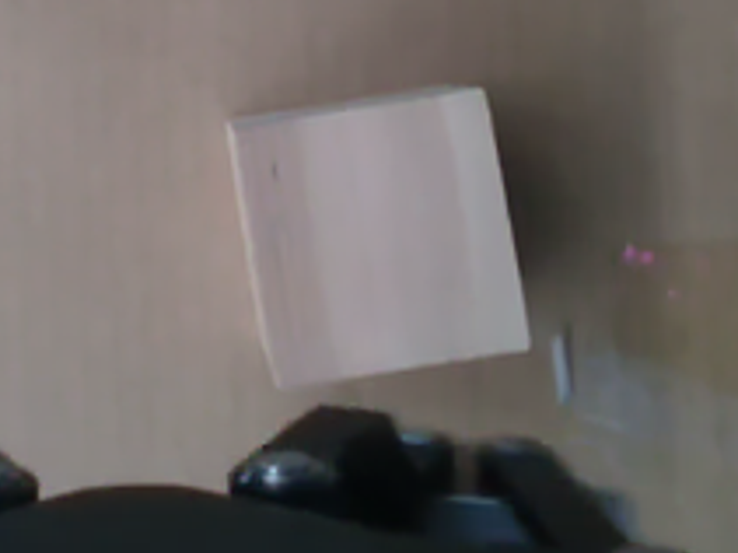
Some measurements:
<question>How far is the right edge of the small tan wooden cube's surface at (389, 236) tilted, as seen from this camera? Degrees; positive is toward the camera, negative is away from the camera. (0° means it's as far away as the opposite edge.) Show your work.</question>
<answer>Normal (right, down, forward): [0.12, 0.13, -0.98]
Result: -8</answer>
